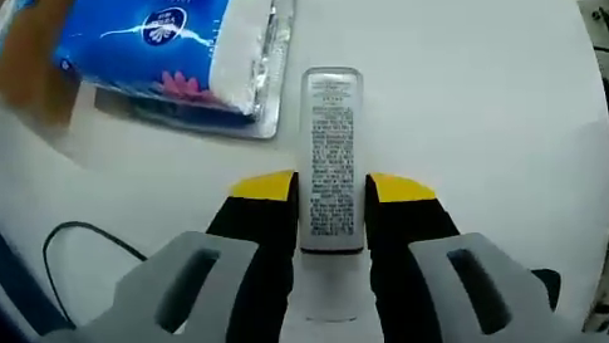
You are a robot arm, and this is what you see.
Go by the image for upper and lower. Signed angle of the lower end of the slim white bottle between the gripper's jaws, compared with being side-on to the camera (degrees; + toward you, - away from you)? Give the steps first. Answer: Ends: lower x=329, y=253; upper x=332, y=67
Axis, upper to lower (right, down, forward): (-0.04, 1.00, 0.00)
Result: 3
